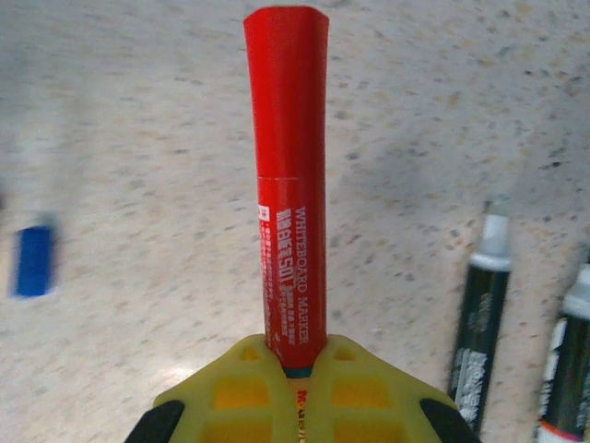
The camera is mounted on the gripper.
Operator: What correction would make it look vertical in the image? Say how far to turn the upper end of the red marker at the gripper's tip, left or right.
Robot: turn it 1 degree right
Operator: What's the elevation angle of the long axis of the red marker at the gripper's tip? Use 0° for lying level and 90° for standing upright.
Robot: 7 degrees
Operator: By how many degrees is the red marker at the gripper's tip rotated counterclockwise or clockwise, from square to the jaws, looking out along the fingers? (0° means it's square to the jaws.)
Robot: 1 degree counterclockwise
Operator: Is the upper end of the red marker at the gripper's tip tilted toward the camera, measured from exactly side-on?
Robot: yep
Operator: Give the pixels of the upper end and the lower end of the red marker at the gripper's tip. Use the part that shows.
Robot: x=287, y=6 and x=296, y=377
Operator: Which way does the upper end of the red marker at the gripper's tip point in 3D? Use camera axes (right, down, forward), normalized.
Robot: (-0.02, -0.98, -0.22)
